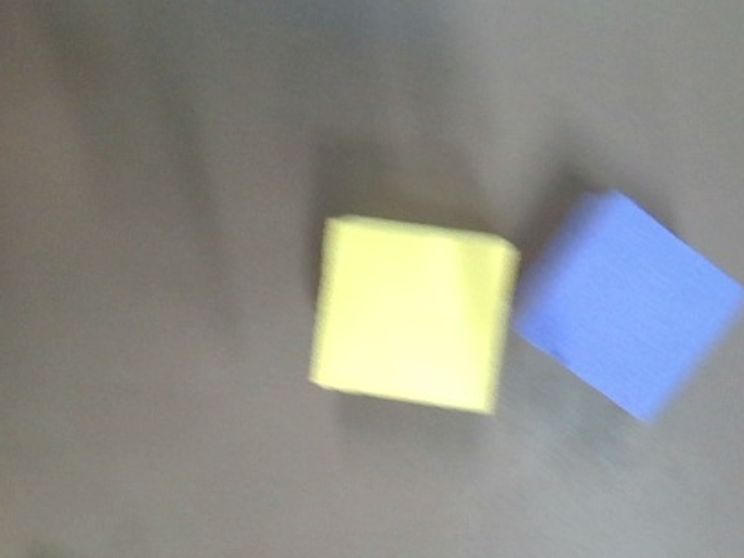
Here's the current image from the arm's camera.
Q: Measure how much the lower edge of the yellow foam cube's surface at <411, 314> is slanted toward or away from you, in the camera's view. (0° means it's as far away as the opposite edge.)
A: away from me by 10°
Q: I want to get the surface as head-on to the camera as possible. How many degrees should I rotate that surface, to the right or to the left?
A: turn it to the right by 3°
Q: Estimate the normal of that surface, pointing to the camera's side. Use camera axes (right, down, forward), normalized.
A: [-0.11, 0.12, -0.99]
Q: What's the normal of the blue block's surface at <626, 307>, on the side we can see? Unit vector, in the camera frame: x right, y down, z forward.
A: [-0.11, 0.12, -0.99]
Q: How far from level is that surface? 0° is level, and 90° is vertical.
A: 1°
